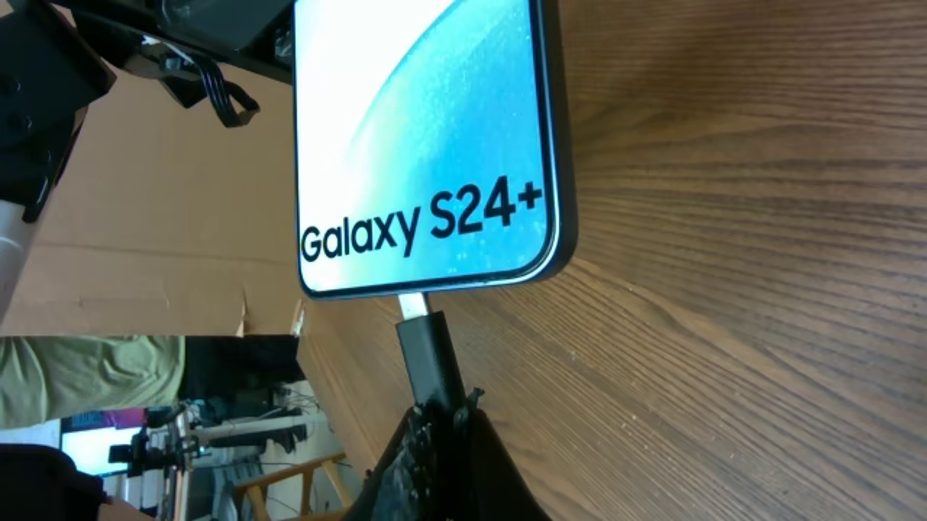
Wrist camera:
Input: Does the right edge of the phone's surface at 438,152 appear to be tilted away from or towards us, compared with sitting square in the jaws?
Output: Towards us
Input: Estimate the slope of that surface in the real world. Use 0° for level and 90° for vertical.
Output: 17°
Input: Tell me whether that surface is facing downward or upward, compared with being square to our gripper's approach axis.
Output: Upward
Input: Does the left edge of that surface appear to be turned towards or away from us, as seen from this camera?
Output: Away from us
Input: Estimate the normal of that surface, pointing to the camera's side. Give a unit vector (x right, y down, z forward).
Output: x=-0.61, y=-0.04, z=-0.79
